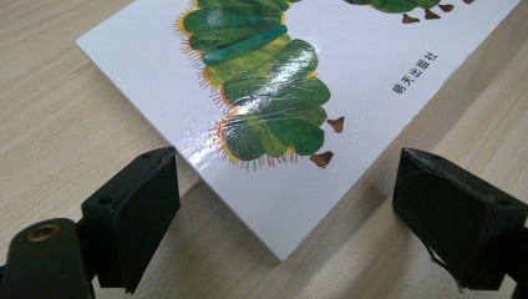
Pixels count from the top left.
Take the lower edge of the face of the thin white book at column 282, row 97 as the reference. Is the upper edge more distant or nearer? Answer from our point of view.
more distant
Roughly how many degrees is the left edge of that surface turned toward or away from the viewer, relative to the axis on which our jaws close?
2 deg away
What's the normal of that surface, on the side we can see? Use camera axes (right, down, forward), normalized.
x=-0.04, y=-0.38, z=-0.93
